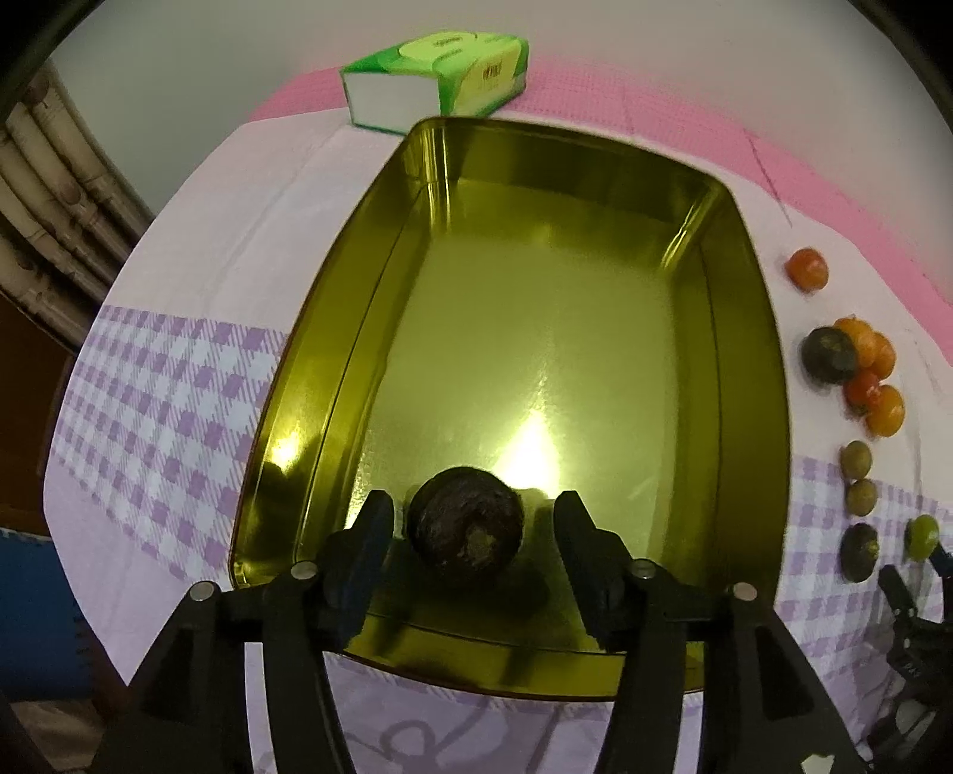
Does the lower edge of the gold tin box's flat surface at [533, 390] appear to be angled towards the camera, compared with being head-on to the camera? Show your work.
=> Normal (right, down, forward): (0.00, -0.35, -0.94)
Result: Yes.
